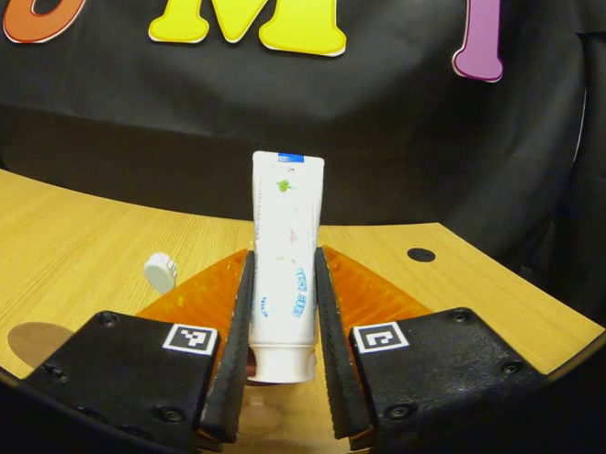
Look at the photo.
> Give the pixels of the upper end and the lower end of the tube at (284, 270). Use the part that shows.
(288, 152) and (280, 383)
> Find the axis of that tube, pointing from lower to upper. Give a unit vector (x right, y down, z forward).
x=0.00, y=-0.96, z=0.29
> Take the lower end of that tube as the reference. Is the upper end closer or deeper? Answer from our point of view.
Deeper
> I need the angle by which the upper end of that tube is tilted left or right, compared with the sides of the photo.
2 degrees right
